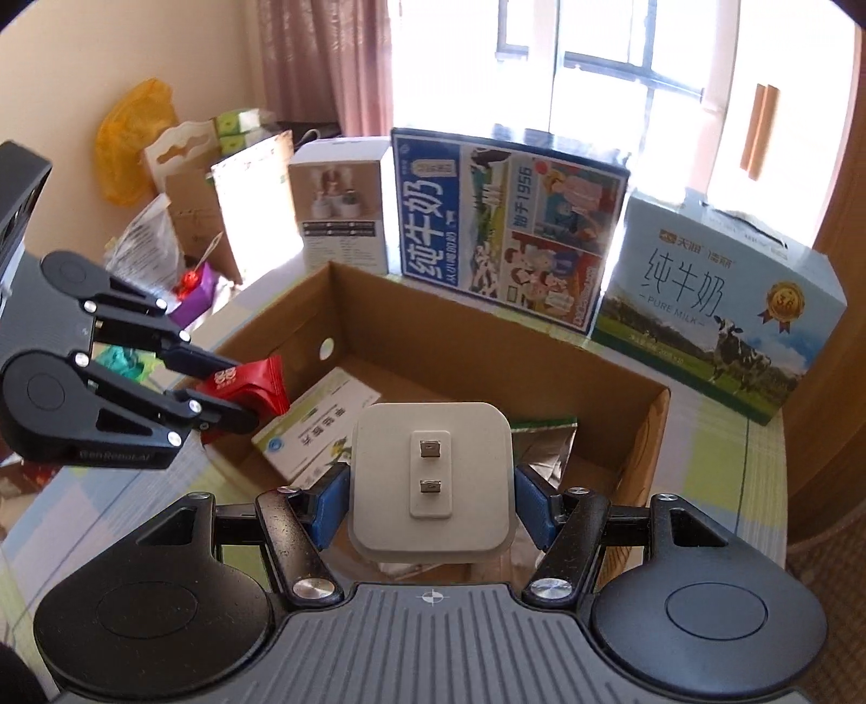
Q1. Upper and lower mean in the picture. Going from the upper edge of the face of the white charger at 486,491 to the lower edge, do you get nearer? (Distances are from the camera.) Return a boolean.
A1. True

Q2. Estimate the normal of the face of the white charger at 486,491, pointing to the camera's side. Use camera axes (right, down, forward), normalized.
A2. [-0.05, -0.48, -0.88]

